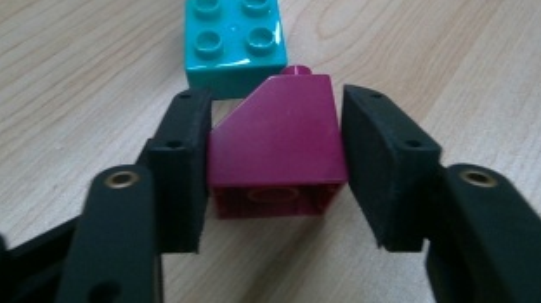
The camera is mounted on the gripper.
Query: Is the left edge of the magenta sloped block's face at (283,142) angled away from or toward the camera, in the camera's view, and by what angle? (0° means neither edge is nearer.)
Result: 4° toward the camera
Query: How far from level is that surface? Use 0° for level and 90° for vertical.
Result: 3°
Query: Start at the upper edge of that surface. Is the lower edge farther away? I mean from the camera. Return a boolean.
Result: False
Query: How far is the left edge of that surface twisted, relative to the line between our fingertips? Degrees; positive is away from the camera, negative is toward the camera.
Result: 2
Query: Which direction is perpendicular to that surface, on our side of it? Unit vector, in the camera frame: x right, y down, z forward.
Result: (0.03, -0.42, -0.91)
